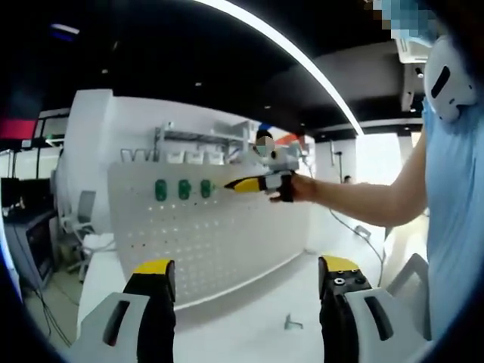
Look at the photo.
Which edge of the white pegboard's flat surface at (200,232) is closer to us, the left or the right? the left edge
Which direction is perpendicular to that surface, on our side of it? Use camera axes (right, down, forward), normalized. x=0.62, y=0.01, z=-0.78
